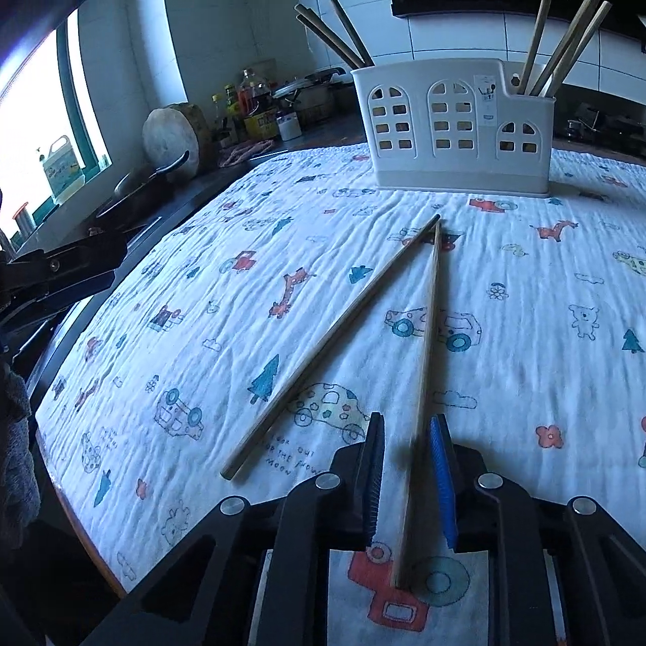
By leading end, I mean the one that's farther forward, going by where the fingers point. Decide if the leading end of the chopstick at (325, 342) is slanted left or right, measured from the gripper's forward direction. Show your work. Ends: upper (437, 214); lower (224, 478)
Axis, lower to upper (right, down, forward): x=0.60, y=-0.69, z=0.41
Fingers: x=0.25, y=-0.19, z=0.95
Result: Right.
